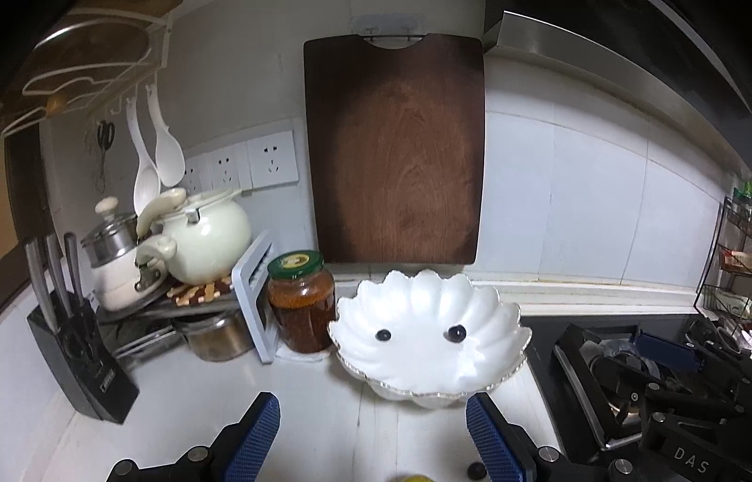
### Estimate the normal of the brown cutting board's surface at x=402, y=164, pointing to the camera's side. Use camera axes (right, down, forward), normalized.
(-0.06, 0.34, -0.94)

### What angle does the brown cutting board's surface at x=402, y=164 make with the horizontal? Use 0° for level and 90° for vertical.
89°

